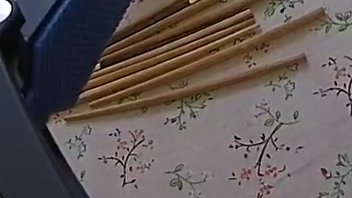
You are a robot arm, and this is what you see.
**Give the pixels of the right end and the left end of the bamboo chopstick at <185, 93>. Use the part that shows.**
<306, 56> and <63, 118>

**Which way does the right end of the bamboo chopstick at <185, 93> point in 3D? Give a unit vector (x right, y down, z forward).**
[0.90, -0.28, -0.34]

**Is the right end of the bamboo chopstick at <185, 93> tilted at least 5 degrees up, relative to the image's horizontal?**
yes

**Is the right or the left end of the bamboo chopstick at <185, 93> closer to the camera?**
right

